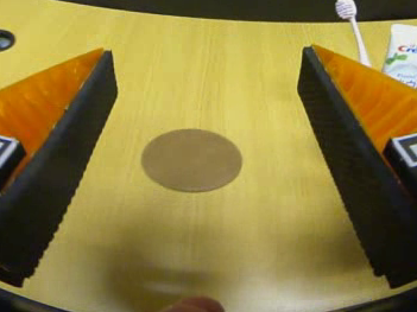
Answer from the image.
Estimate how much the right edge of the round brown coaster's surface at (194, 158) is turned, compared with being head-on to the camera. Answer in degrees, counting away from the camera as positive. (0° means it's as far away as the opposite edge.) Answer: 3
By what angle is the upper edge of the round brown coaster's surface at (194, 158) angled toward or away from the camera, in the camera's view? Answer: away by 37°
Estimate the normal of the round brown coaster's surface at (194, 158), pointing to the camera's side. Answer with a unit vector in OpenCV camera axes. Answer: (0.06, -0.61, -0.79)
